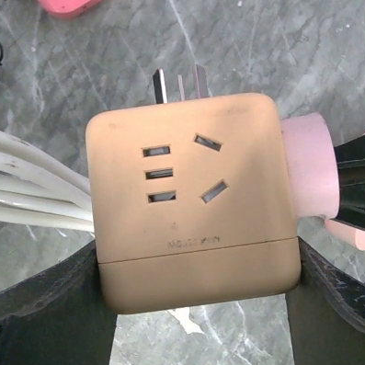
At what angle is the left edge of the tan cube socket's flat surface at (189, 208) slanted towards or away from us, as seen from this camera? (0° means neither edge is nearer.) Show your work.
Normal (right, down, forward): (-0.08, -0.12, -0.99)
Result: away from us by 4°
